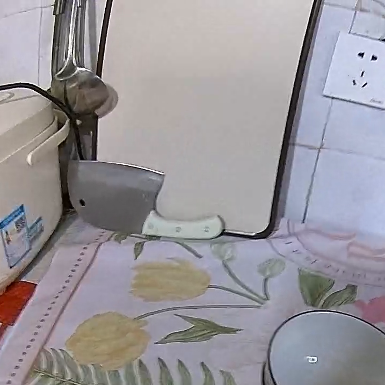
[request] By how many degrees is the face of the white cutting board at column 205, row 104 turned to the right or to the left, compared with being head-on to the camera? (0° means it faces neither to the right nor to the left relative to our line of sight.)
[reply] Left by 15°.
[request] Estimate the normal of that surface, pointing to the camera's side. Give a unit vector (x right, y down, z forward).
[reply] [-0.27, 0.31, -0.91]
